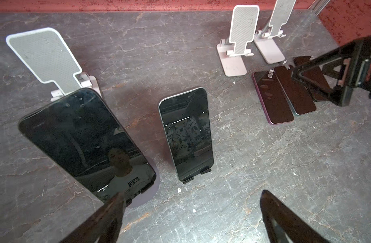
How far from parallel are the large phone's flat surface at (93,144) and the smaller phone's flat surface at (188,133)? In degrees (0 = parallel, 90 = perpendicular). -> 8°.
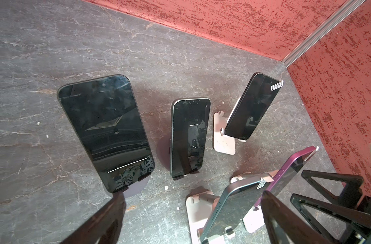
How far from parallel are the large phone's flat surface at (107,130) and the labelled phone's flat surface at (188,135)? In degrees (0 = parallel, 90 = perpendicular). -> 8°.
